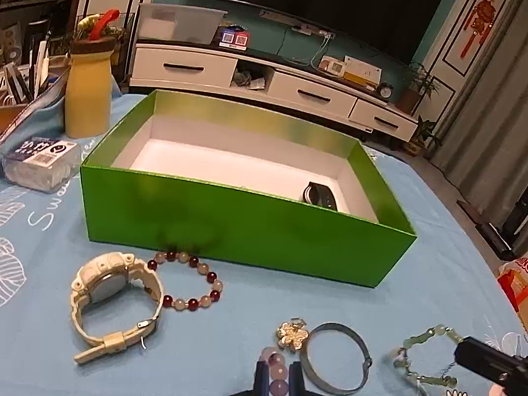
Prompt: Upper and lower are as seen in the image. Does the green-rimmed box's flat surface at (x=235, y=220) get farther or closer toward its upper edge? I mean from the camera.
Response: Closer.

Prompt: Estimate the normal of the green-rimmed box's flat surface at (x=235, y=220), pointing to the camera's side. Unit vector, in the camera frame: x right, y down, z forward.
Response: [0.03, 0.57, -0.82]

